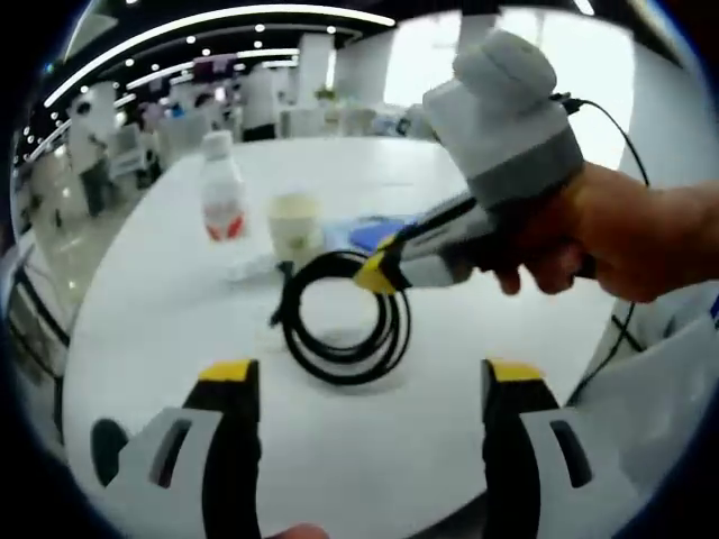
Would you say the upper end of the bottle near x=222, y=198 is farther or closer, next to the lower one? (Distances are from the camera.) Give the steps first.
Ends: upper x=216, y=131; lower x=235, y=265
Axis, lower to upper (right, down, forward): x=0.01, y=-0.86, z=-0.50
Result: closer
